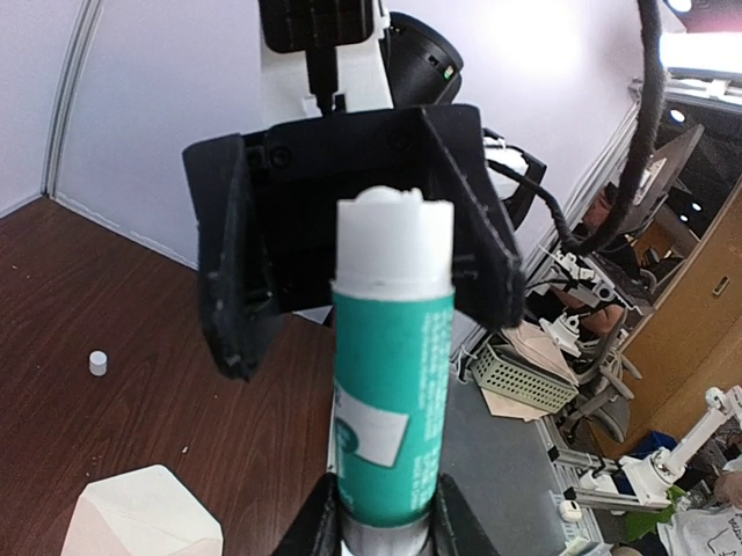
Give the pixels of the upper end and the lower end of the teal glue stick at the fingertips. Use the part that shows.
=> (394, 187) and (385, 533)
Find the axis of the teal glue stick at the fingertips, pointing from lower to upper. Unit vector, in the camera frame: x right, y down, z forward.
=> (0.01, -0.98, -0.18)
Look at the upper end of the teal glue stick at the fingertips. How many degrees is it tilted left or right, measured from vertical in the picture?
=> 1 degree right
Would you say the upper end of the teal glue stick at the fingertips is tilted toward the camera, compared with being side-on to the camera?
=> Yep
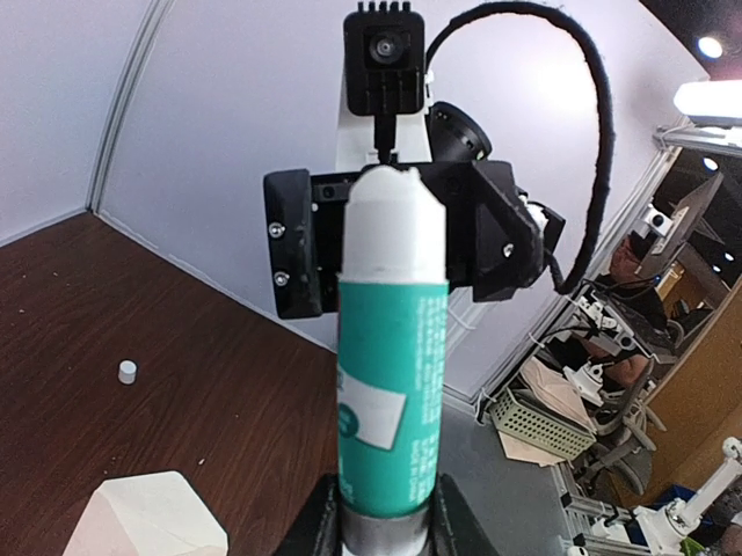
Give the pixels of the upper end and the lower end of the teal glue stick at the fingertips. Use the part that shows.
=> (401, 166) and (382, 519)
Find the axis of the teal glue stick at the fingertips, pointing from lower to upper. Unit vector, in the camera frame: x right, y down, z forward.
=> (0.04, -1.00, -0.05)
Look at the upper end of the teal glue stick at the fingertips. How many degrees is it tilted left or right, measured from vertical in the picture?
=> 3 degrees right
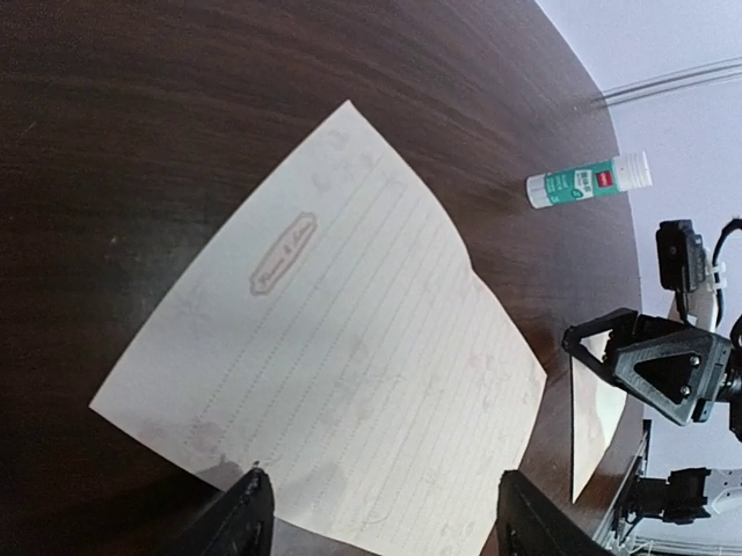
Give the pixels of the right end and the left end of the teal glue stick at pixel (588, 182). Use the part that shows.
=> (649, 170) and (527, 194)
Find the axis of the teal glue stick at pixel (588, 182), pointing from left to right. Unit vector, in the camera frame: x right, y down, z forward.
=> (0.69, -0.09, -0.72)
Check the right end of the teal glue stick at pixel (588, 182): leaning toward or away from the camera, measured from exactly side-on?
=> Toward the camera
